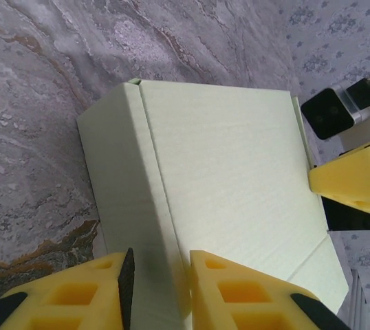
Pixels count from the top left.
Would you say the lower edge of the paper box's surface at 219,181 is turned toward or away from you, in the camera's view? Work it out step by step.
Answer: Normal (right, down, forward): x=0.74, y=-0.18, z=-0.65
Result: Toward me
